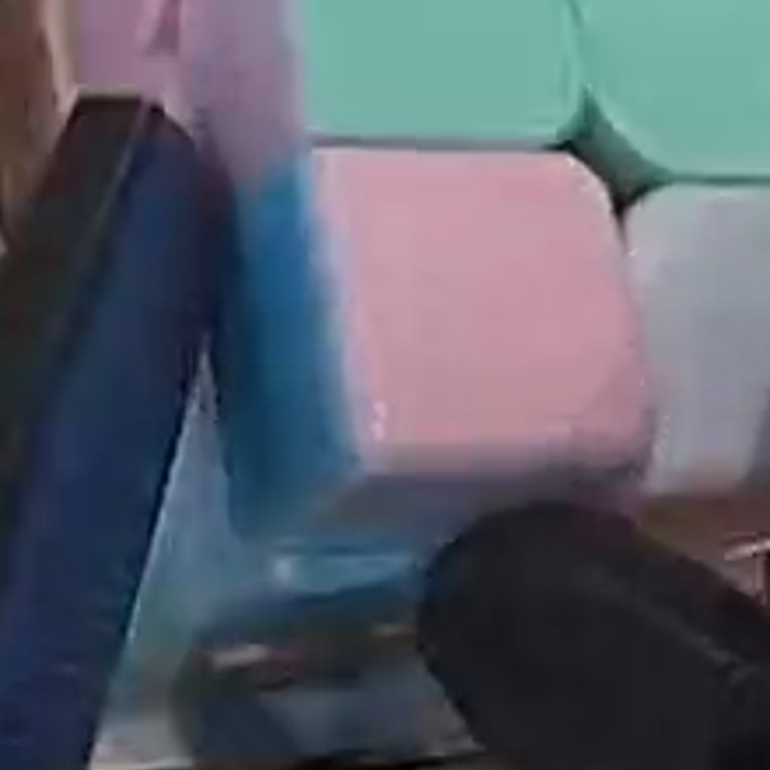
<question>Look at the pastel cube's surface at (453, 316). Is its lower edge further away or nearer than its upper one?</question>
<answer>Nearer</answer>
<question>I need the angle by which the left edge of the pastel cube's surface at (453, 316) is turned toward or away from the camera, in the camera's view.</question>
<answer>Toward the camera by 19 degrees</answer>
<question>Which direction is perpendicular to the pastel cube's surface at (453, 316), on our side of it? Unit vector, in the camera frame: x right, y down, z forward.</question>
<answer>x=0.29, y=-0.22, z=-0.93</answer>
